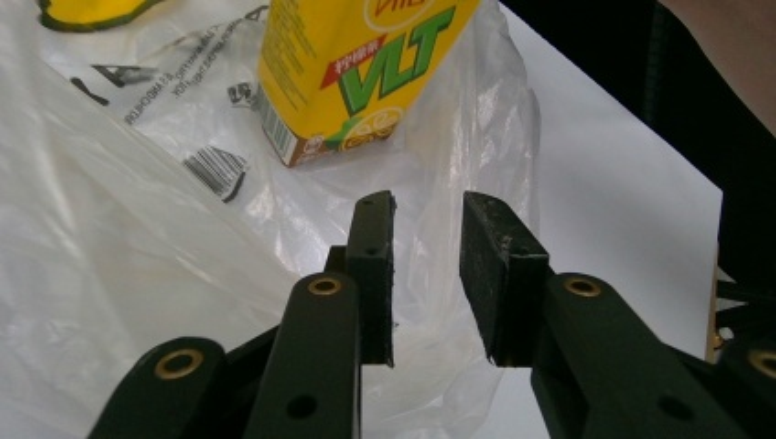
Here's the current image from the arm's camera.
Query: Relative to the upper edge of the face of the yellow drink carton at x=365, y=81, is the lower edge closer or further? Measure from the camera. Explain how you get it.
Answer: Normal (right, down, forward): x=0.51, y=0.82, z=-0.24
Result: further
